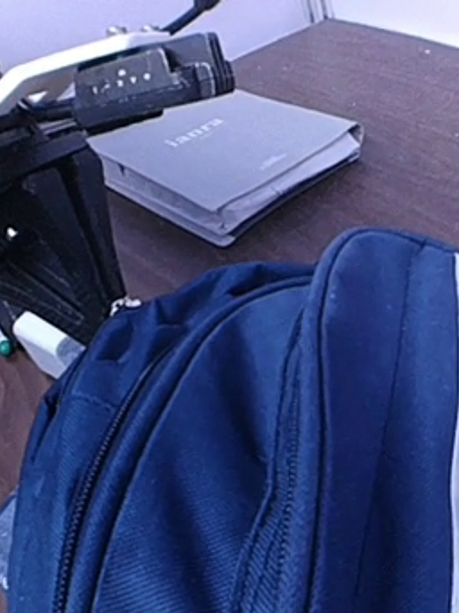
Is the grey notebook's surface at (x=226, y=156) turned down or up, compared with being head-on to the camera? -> up
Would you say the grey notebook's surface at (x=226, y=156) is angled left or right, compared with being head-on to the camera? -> left
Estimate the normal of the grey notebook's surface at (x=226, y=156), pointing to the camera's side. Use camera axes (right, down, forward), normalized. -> (-0.21, -0.70, -0.68)
